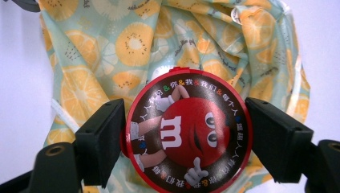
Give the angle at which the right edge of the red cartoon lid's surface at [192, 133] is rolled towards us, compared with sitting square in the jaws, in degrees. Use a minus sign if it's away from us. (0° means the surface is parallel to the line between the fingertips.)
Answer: -2
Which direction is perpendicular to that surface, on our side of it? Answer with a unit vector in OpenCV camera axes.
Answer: x=0.05, y=-0.05, z=-1.00
